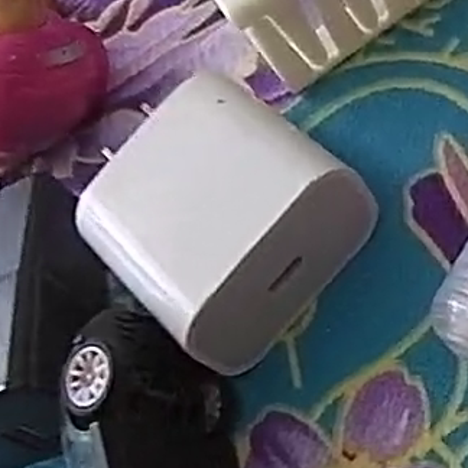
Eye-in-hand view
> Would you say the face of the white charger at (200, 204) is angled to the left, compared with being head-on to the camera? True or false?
true
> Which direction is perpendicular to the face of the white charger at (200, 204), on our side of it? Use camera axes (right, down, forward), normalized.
(-0.46, -0.39, -0.80)
